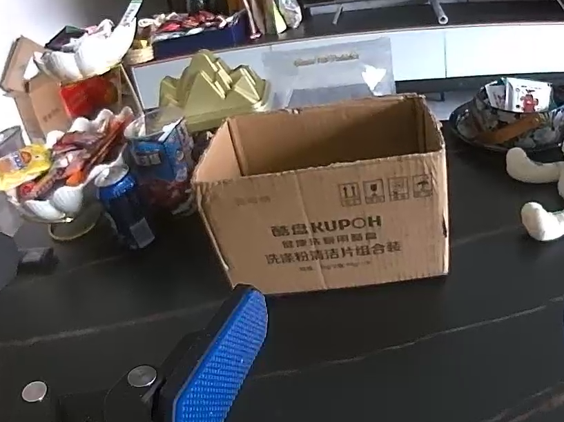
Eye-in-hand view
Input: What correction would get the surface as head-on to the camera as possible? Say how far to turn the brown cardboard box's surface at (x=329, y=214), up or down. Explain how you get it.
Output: Normal (right, down, forward): (-0.12, 0.60, -0.79)
Result: Turn it up by 38 degrees
